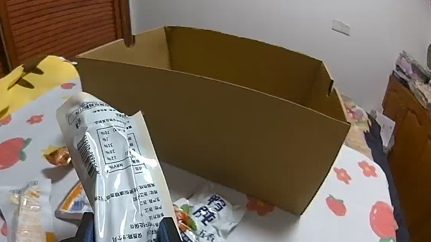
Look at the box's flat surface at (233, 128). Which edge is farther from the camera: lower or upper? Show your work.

Normal (right, down, forward): [-0.31, 0.49, -0.81]
Result: the lower edge

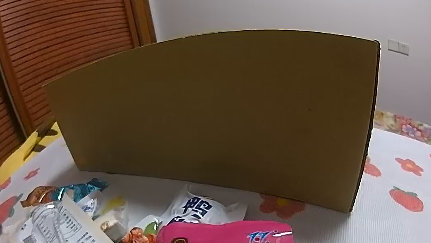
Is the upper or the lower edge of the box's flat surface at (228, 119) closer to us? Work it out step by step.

Normal (right, down, forward): [-0.41, 0.40, -0.82]
Result: the upper edge

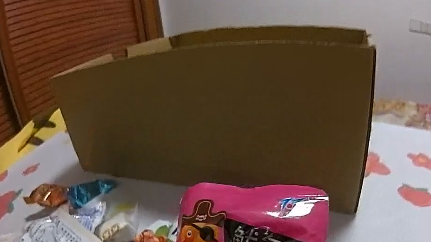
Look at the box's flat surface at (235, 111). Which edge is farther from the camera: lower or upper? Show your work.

Normal (right, down, forward): [-0.43, 0.41, -0.81]
Result: the lower edge

